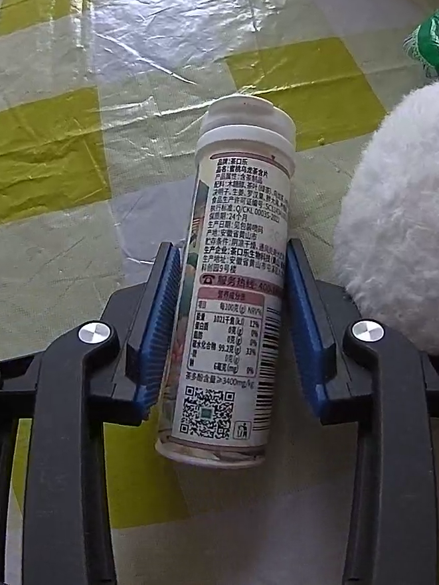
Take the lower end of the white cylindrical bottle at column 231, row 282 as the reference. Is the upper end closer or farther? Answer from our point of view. Farther.
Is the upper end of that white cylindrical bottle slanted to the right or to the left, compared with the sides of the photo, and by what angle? Right by 5°.
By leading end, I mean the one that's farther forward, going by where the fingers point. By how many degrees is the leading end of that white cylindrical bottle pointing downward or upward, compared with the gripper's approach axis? Up by 44°.
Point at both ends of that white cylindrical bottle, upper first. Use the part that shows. column 245, row 93 and column 214, row 468
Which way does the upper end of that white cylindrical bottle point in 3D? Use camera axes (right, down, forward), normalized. [0.09, -0.97, 0.21]
